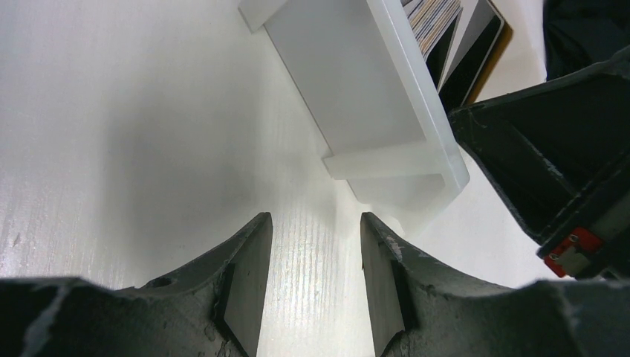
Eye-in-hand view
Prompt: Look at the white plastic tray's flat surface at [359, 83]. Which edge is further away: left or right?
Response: left

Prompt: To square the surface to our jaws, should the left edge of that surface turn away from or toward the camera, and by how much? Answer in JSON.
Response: {"turn": "toward", "degrees": 44}

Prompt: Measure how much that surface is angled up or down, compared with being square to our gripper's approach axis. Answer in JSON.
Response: {"direction": "none", "degrees": 0}

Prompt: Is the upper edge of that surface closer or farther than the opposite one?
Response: closer

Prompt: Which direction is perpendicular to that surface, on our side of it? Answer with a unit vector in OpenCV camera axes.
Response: [-0.70, 0.56, -0.44]

